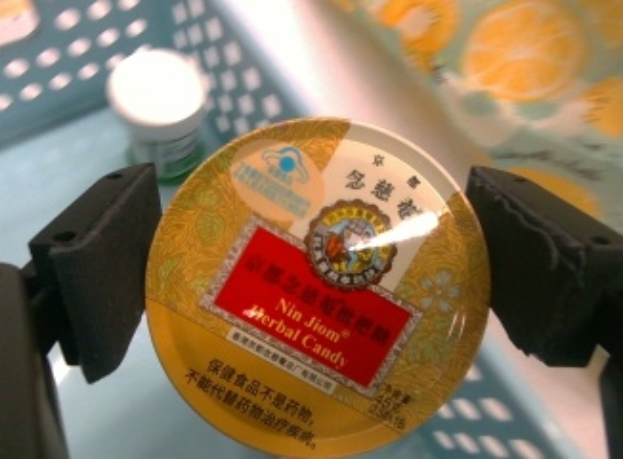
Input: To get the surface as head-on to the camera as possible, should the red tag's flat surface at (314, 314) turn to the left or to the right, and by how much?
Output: turn it left by 7 degrees
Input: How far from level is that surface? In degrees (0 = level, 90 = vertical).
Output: 26 degrees
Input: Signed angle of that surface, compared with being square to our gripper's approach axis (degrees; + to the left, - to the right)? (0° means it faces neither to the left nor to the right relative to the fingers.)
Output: -2
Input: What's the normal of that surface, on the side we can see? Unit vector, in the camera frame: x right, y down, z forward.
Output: x=0.11, y=0.07, z=-0.99
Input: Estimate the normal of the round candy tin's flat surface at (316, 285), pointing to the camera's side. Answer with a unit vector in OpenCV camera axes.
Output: x=0.11, y=0.05, z=-0.99
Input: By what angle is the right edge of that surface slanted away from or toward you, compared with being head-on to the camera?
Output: away by 7 degrees
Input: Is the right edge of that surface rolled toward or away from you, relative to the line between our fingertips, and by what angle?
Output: away by 3 degrees
